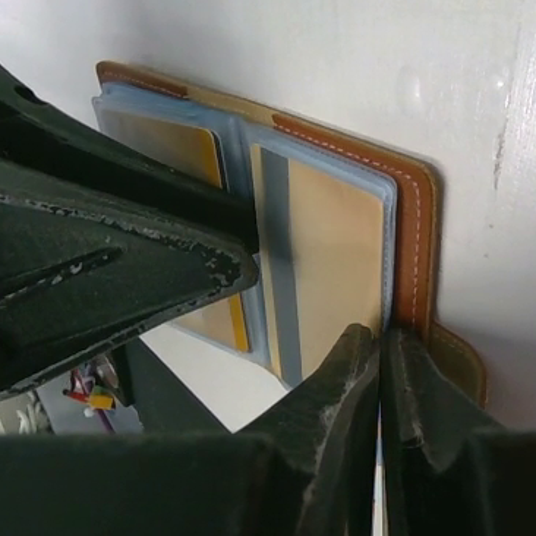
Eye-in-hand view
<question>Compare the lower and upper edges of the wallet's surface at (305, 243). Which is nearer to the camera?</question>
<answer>Upper</answer>
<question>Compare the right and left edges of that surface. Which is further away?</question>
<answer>Left</answer>
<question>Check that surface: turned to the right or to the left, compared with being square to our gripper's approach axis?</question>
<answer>Left</answer>
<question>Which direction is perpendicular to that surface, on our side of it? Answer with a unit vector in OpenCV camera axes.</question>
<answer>(-0.76, 0.39, -0.52)</answer>
